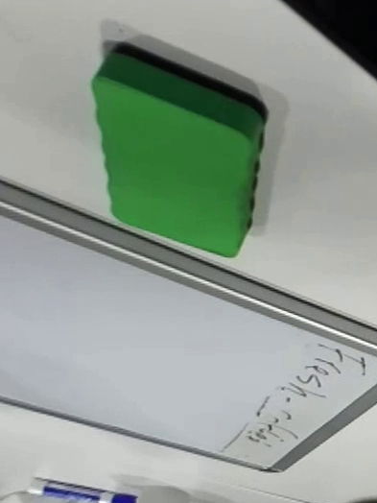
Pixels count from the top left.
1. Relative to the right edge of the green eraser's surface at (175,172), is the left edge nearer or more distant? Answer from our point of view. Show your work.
Normal (right, down, forward): (-0.34, 0.81, -0.47)
Result: More distant.
